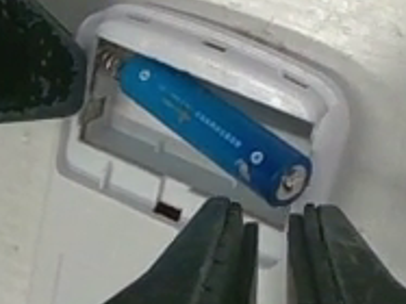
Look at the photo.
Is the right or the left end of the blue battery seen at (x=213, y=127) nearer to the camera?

right

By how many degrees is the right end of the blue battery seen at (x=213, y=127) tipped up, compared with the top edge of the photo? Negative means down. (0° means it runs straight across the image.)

-36

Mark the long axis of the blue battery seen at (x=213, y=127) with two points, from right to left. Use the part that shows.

(x=303, y=191) and (x=122, y=61)

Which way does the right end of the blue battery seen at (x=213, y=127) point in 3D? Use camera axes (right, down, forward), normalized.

x=0.76, y=0.56, z=-0.32

